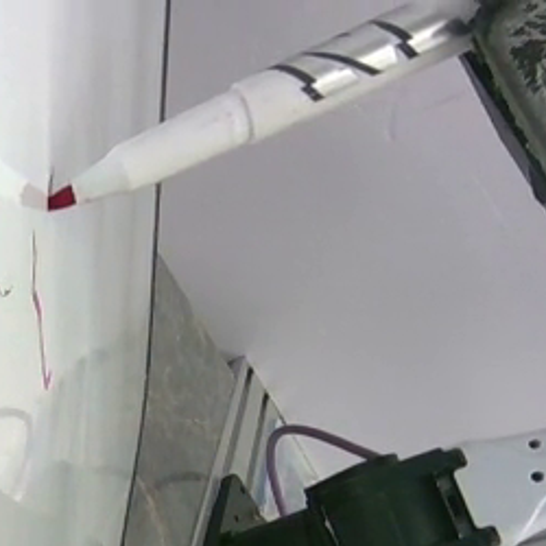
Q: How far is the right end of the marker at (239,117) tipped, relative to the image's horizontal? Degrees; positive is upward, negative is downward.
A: 24
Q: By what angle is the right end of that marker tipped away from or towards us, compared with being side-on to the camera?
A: 13 deg away from us
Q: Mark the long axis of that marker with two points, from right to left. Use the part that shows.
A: (476,11) and (47,203)
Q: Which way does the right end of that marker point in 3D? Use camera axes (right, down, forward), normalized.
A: x=0.92, y=-0.34, z=0.19
